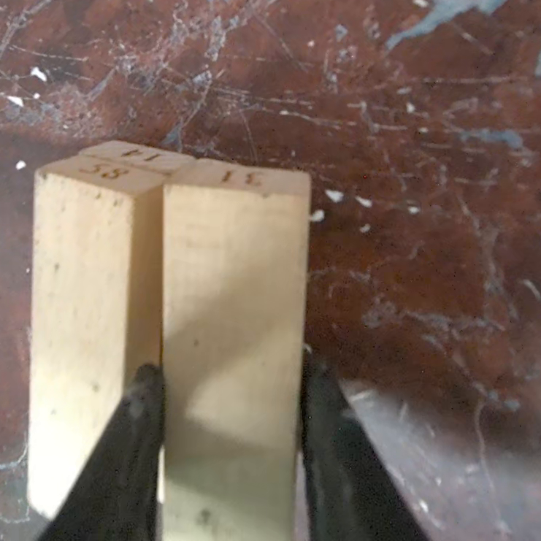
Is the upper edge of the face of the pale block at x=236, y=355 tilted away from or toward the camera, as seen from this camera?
toward the camera

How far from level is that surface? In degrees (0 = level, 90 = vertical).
11°

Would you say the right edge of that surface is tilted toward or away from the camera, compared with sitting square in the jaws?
toward the camera

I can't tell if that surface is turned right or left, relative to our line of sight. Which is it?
left

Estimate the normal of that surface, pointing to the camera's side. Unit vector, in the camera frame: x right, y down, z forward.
[-0.12, 0.41, -0.90]

